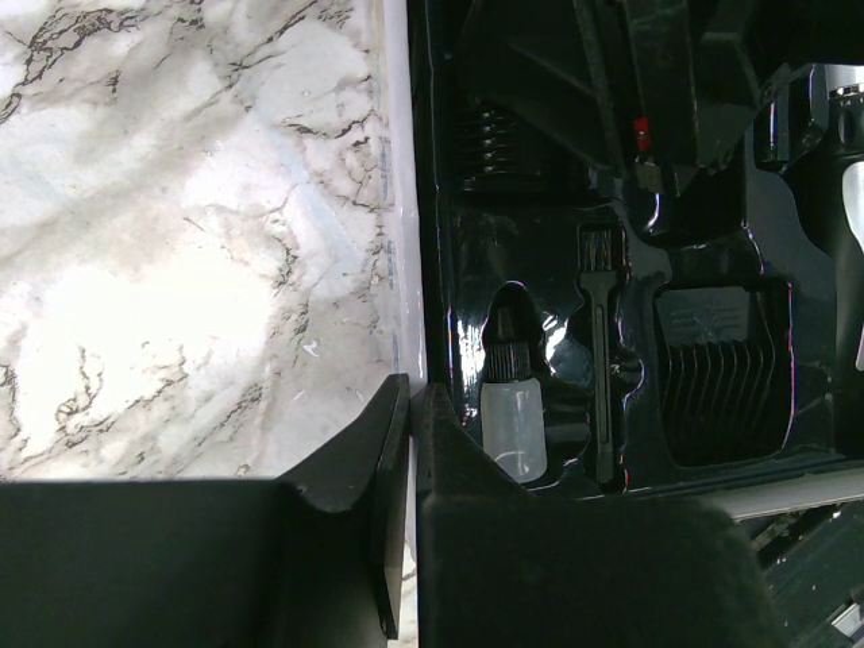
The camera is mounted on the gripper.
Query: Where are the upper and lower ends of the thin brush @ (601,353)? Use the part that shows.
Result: (597,226) and (605,482)
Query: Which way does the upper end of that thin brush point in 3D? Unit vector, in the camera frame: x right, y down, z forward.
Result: (-0.05, -1.00, -0.05)
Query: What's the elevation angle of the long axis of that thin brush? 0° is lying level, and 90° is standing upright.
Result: 1 degree.
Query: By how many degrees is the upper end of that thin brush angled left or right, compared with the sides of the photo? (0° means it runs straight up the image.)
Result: Left by 2 degrees.
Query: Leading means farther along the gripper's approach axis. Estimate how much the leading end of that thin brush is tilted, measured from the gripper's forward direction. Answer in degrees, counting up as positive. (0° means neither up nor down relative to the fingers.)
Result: 43
